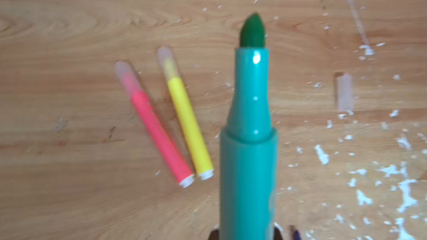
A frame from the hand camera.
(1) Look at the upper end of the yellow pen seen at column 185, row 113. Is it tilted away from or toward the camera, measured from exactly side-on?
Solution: away from the camera
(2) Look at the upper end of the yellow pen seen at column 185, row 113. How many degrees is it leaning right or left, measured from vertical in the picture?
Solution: left by 19°
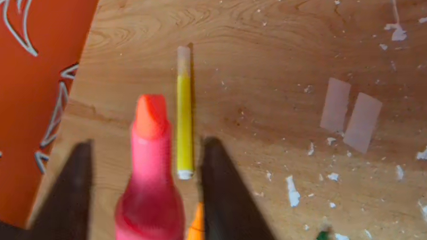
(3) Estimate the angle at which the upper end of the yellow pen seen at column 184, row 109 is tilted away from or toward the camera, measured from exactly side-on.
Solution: away from the camera by 22°
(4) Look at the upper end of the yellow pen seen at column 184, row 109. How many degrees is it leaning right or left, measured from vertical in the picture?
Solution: left by 1°
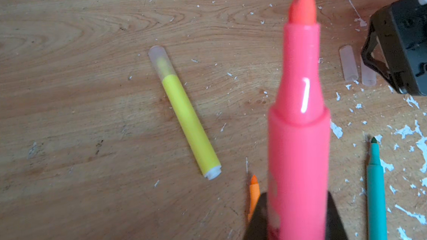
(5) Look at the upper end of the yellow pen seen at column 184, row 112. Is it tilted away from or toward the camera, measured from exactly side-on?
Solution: away from the camera
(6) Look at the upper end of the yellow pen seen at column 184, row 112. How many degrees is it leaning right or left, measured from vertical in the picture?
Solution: left by 26°
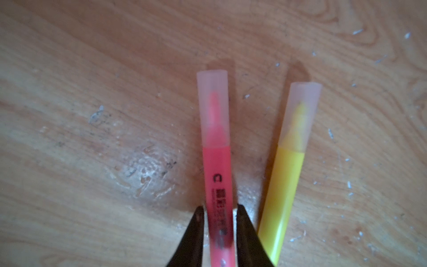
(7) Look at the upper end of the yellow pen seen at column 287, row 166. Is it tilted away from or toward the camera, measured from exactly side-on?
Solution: toward the camera
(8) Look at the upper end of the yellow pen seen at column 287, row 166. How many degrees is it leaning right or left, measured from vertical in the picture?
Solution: right by 13°
